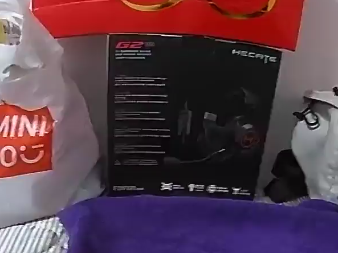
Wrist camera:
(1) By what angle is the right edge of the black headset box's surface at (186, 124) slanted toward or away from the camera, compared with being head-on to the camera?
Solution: Away by 7°
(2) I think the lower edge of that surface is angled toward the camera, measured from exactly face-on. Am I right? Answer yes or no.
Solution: No
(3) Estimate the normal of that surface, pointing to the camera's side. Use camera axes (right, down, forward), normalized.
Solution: (0.08, 0.23, -0.97)
